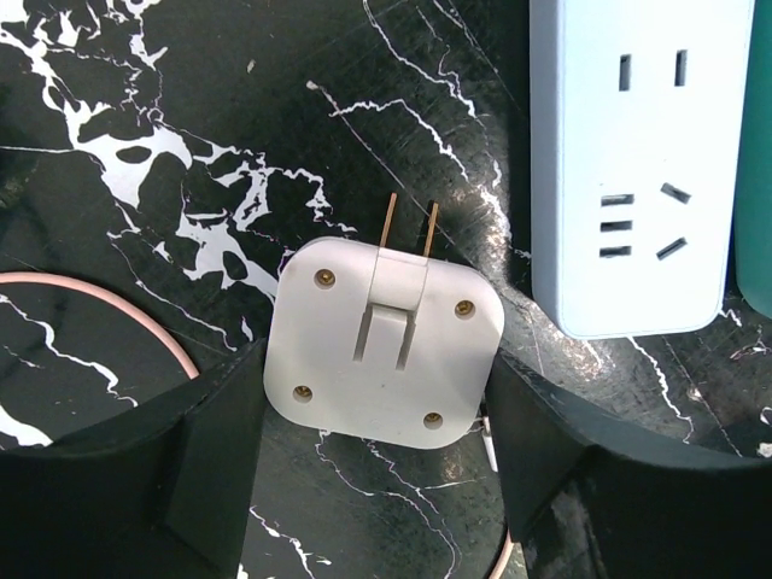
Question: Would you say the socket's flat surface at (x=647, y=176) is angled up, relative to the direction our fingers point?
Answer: yes

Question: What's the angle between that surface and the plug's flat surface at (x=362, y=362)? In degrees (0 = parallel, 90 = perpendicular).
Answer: 2 degrees

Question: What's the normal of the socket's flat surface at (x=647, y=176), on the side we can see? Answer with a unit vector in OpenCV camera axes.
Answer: x=-0.01, y=0.26, z=-0.97

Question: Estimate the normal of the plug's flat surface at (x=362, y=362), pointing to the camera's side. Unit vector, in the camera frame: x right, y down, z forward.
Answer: x=0.00, y=0.28, z=-0.96

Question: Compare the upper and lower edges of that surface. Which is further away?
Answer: the lower edge

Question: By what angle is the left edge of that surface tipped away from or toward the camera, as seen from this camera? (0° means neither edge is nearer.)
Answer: 3 degrees away from the camera

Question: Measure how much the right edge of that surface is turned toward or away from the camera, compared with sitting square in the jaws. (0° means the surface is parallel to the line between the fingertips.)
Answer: 0 degrees

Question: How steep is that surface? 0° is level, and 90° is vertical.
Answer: 2 degrees

